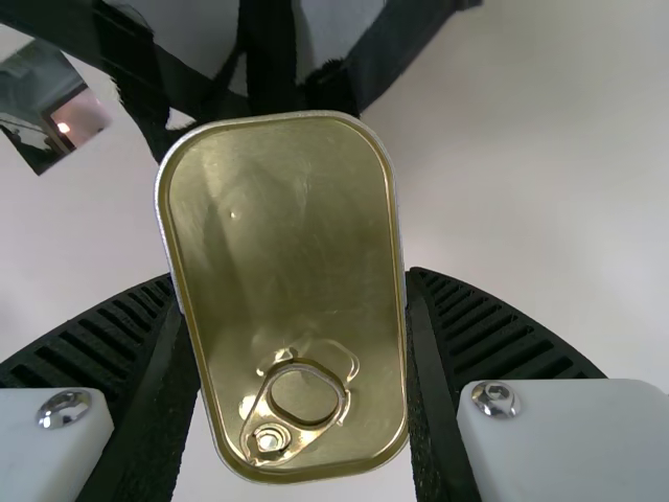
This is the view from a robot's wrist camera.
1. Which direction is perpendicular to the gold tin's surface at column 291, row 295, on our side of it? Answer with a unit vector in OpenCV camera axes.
x=0.08, y=0.14, z=-0.99
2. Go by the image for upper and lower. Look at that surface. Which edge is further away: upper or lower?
lower
